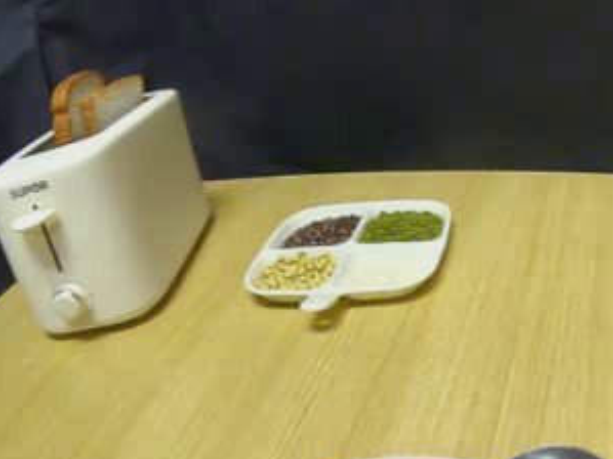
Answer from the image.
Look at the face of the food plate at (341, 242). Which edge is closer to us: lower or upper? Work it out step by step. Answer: Normal (right, down, forward): (-0.21, -0.87, -0.45)
Result: lower
